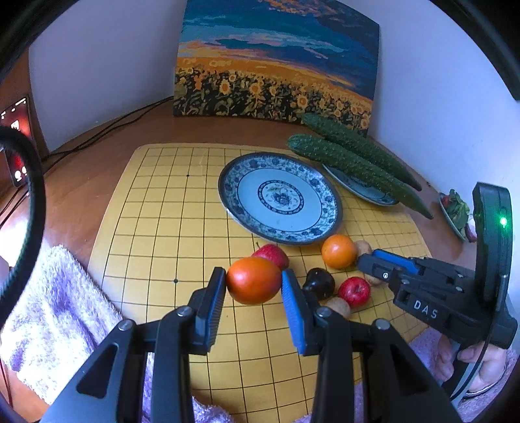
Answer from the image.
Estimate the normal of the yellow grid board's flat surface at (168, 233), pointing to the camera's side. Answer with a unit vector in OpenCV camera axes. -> (0.20, -0.65, -0.73)
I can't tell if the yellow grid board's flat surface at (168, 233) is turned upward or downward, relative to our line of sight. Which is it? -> upward
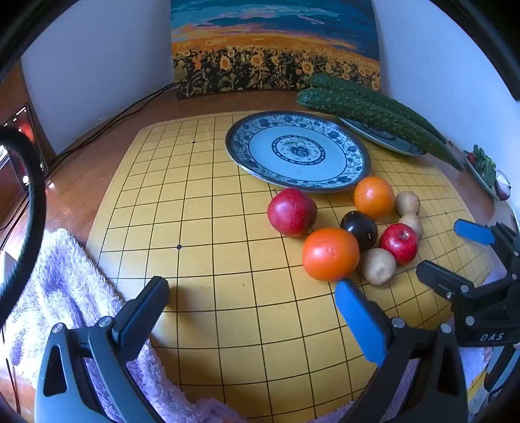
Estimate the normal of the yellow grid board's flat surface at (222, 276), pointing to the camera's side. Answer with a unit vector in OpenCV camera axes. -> (0.04, -0.63, -0.78)
